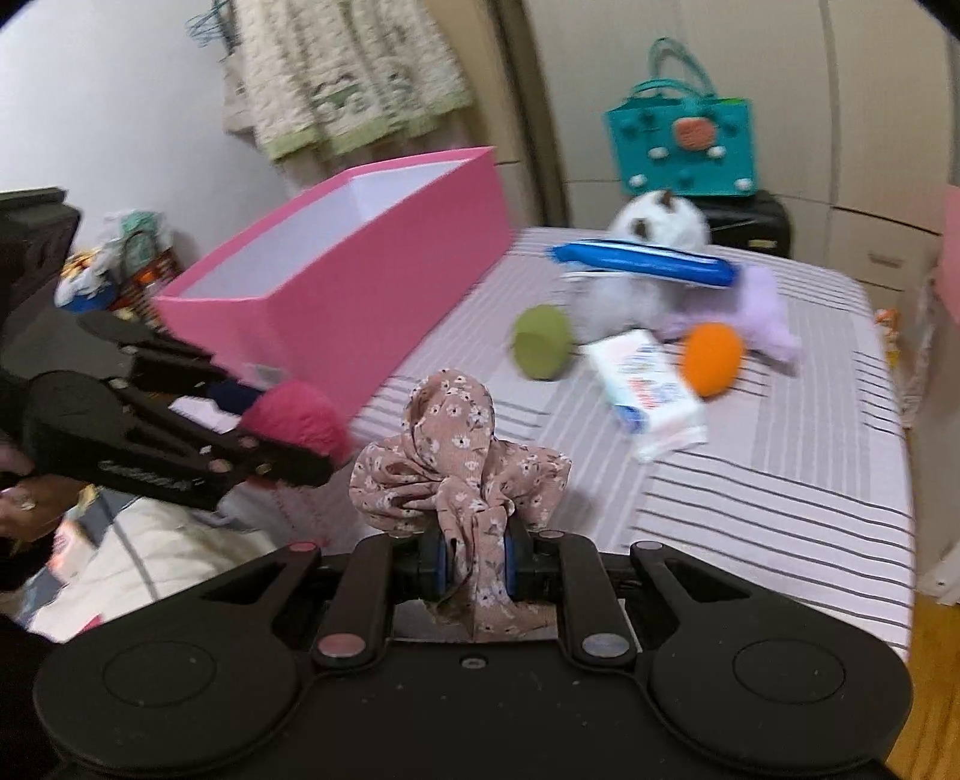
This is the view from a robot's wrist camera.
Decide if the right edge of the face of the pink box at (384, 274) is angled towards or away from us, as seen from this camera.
Away.

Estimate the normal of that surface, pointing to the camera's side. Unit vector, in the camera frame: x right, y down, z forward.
[0.86, 0.18, -0.48]

